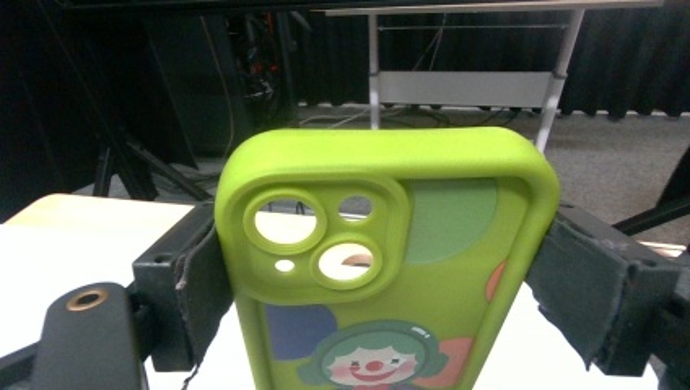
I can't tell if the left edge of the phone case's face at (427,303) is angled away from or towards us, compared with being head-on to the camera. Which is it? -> towards
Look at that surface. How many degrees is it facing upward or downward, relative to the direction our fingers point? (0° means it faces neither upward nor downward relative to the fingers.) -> 13 degrees down
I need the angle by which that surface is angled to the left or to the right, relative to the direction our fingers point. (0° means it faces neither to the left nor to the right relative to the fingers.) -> 4 degrees right
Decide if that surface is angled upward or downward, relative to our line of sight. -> down
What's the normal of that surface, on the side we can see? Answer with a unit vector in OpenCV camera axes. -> x=0.07, y=0.52, z=-0.85
